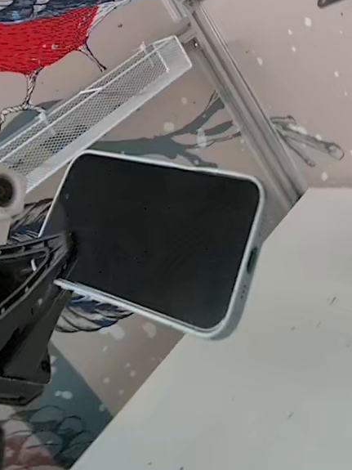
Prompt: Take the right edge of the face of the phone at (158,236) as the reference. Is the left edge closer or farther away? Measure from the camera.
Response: Farther away

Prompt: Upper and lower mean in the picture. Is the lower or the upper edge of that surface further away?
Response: Upper

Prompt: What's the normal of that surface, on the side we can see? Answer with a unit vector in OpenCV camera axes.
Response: (-0.62, -0.29, -0.73)

